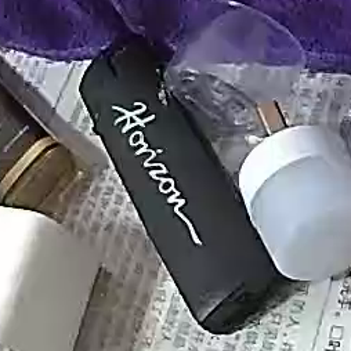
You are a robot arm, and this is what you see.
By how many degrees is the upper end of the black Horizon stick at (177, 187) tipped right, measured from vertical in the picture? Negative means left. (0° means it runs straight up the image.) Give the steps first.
Ends: upper (107, 50); lower (253, 321)
Result: -28

